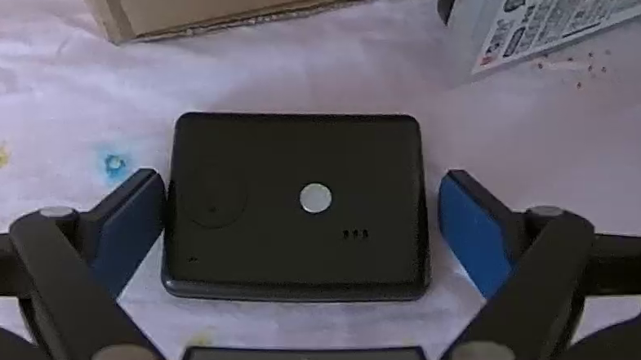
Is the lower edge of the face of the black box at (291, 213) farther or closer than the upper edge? Closer
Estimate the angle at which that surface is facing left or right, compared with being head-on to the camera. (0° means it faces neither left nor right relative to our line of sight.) 0 degrees
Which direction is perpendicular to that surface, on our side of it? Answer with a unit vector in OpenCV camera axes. [0.05, -0.28, -0.96]
